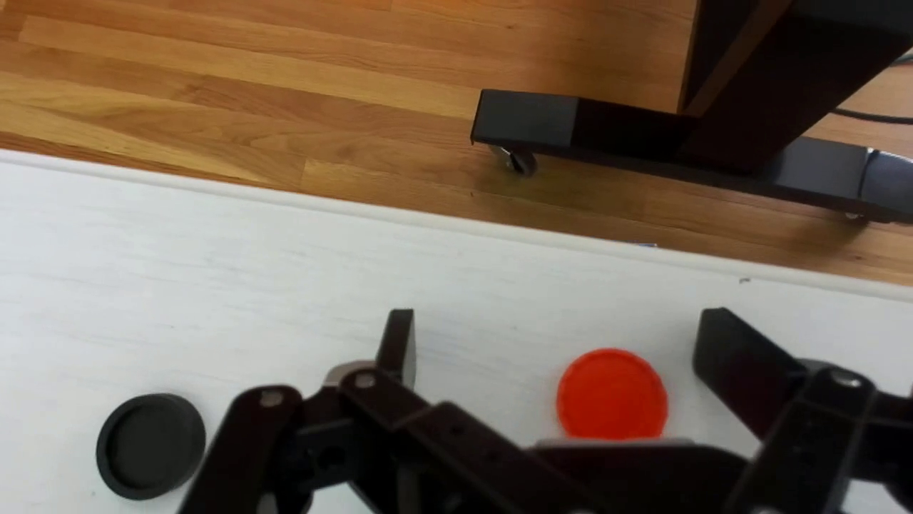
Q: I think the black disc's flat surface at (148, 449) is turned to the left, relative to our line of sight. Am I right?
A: Yes.
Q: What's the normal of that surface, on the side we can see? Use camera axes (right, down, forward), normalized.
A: (-0.08, -0.20, -0.98)
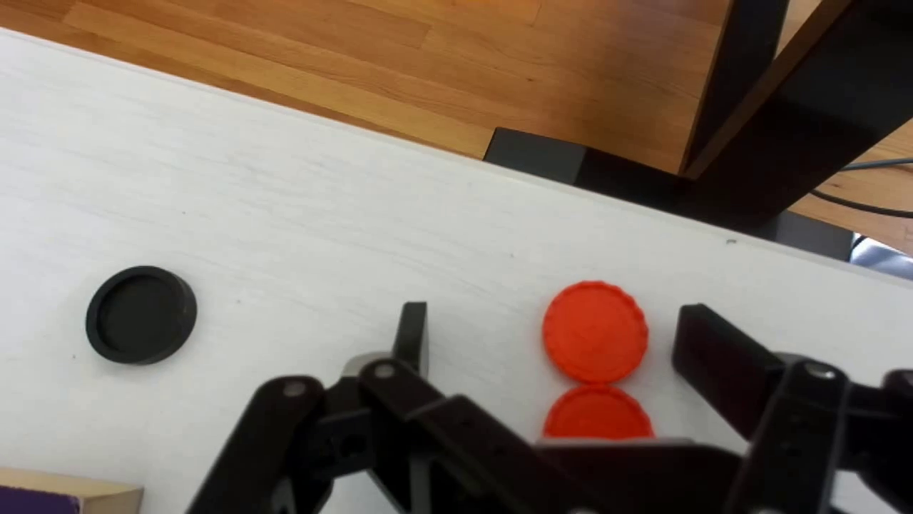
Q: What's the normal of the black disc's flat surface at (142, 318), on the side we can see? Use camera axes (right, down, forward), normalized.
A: (-0.04, -0.32, -0.95)
